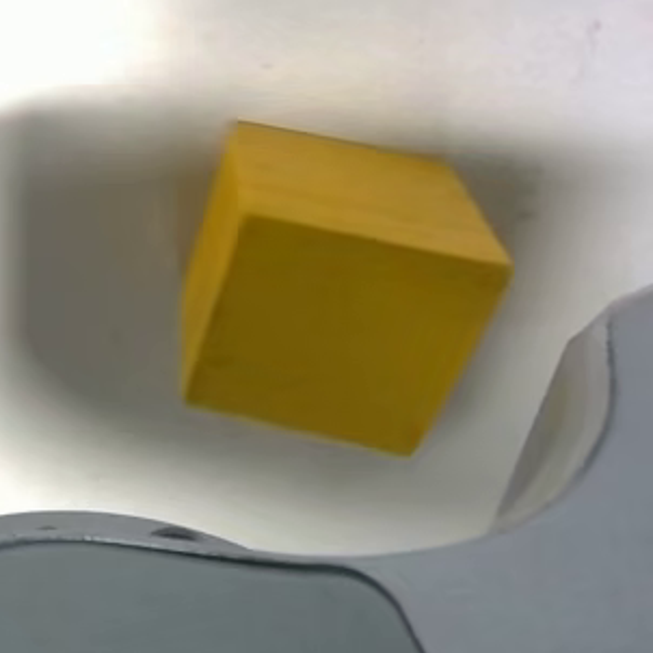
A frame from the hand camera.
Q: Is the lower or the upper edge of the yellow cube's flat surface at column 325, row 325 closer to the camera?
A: upper
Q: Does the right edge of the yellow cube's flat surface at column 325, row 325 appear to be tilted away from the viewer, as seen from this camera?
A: yep
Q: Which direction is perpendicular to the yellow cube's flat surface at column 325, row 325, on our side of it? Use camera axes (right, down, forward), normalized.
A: [0.13, 0.53, -0.84]
